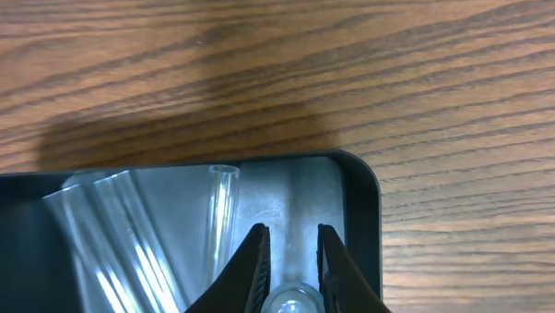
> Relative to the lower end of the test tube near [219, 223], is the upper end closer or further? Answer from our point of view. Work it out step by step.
Ends: upper [226, 165]; lower [213, 286]
Axis, lower to upper (right, down, forward): [0.13, -0.98, -0.16]
Result: Closer
